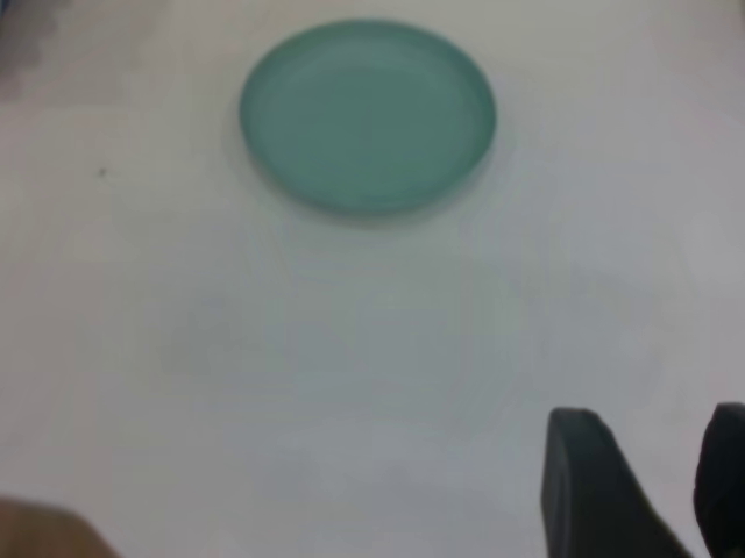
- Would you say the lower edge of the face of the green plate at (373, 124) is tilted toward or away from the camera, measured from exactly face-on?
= Toward the camera
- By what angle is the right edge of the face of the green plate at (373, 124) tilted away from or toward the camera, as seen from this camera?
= Away from the camera by 2 deg
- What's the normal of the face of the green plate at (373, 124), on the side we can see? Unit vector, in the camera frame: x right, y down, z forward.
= (0.03, -0.49, -0.87)
